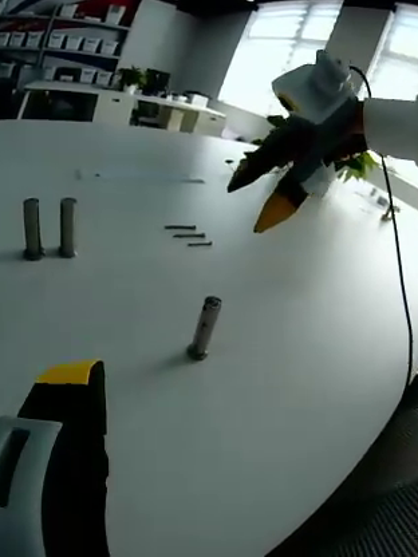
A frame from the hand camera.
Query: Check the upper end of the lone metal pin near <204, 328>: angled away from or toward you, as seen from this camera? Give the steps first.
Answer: Ends: upper <215, 296>; lower <194, 360>
Axis, lower to upper (right, down, forward): x=0.24, y=-0.78, z=-0.58
Result: toward me
